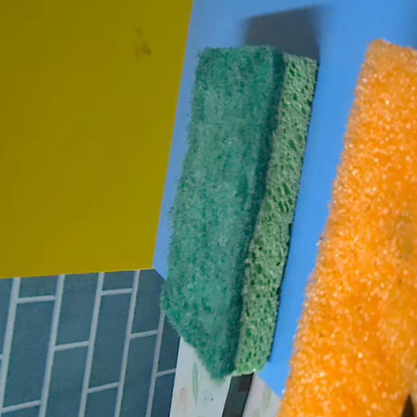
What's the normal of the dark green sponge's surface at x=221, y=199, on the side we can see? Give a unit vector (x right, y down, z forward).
[-0.92, -0.04, -0.38]
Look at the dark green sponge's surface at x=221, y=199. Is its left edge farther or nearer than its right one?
farther
